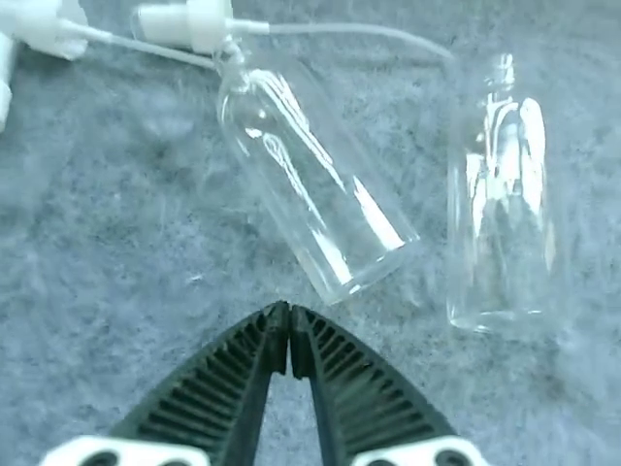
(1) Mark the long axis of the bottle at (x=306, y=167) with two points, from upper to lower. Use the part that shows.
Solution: (x=228, y=40) and (x=376, y=281)
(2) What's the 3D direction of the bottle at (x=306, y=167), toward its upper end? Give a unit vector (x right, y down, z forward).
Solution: (-0.50, -0.84, 0.21)
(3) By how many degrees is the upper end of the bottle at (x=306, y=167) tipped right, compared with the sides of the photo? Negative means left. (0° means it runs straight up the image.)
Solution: -31
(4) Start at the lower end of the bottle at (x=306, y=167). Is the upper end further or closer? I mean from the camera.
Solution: Further
